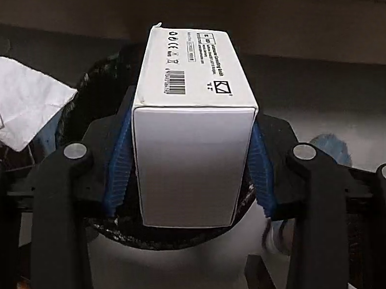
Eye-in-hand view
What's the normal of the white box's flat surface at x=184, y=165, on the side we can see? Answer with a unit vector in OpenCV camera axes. [0.02, 0.62, -0.78]
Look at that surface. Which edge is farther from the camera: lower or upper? lower
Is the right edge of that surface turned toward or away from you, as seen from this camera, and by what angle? 0 deg
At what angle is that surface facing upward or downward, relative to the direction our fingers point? 0 deg
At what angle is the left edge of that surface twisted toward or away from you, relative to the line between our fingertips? 1 deg toward
